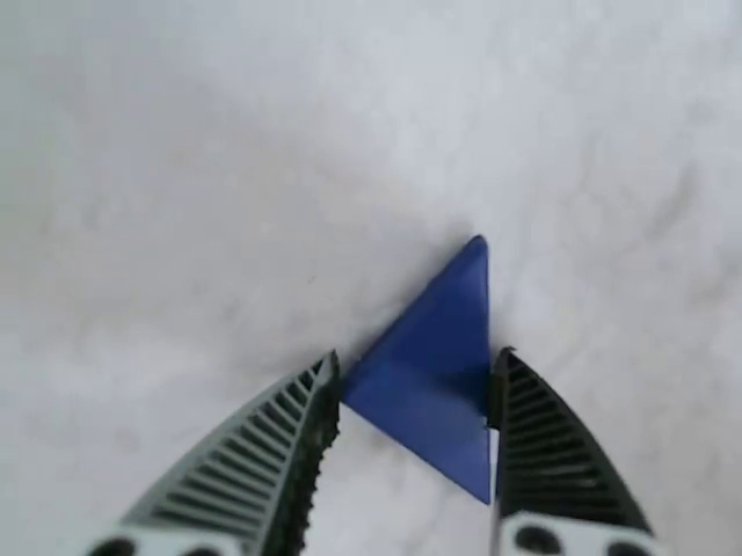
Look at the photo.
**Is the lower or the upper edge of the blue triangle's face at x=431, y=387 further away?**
lower

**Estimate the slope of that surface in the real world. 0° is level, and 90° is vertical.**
1 degree

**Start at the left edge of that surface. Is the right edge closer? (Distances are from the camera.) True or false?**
false

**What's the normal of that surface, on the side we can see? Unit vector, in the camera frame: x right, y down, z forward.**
(0.07, 0.32, -0.95)

